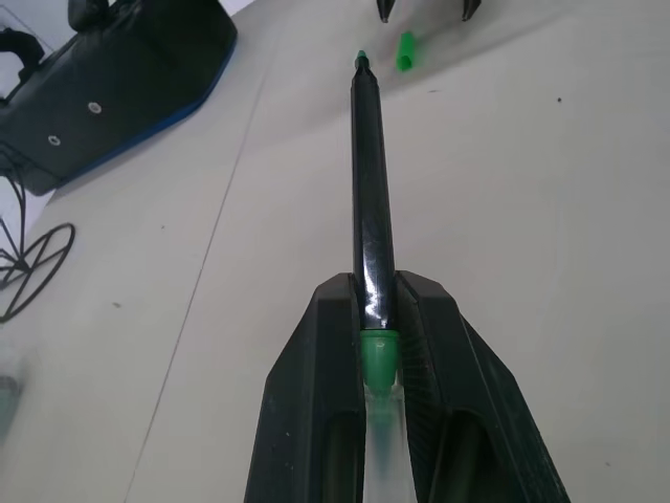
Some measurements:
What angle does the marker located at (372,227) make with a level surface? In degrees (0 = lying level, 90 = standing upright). 7 deg.
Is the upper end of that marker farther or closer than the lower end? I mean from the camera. Farther.
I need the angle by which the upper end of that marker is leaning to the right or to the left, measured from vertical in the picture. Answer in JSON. {"direction": "left", "degrees": 3}
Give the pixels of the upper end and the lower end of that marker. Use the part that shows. (362,51) and (381,395)
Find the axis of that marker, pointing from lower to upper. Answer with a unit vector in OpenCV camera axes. [0.00, -0.85, 0.52]
